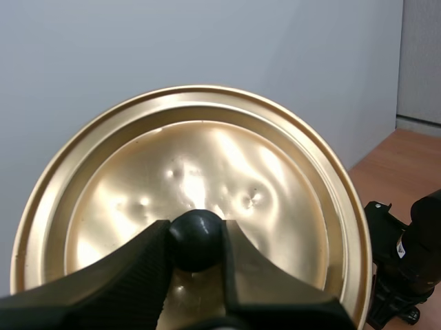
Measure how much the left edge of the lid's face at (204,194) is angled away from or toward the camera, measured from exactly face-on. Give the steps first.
Normal (right, down, forward): x=-0.01, y=-0.22, z=-0.98
Result: 4° away from the camera
